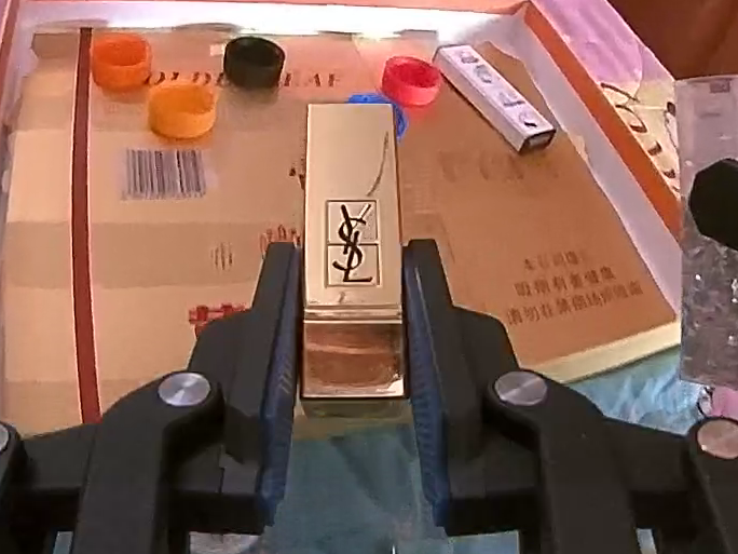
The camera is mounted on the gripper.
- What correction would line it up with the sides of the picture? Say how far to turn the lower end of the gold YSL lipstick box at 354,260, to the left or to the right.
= turn it to the left by 1 deg
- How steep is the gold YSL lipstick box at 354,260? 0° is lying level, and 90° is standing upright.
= 16 deg
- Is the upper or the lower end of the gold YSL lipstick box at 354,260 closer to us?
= the lower end
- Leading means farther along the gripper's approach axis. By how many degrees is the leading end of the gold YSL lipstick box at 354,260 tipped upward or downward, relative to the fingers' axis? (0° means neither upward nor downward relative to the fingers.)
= upward by 40 deg
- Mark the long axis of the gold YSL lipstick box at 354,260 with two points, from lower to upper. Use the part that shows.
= 356,415 and 352,104
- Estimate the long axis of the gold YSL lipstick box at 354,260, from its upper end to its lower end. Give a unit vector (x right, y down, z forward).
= x=0.02, y=0.95, z=-0.32
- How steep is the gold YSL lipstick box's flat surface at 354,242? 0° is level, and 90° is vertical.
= 21 deg
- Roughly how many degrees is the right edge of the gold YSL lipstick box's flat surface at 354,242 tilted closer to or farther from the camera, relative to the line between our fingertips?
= 0 deg
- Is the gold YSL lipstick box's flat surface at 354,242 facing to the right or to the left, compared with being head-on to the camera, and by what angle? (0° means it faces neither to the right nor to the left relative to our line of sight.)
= to the right by 1 deg
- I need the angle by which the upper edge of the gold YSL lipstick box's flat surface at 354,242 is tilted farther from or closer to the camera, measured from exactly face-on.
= farther from the camera by 21 deg
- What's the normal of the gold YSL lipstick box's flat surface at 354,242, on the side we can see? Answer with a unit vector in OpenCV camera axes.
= x=0.03, y=-0.31, z=-0.95
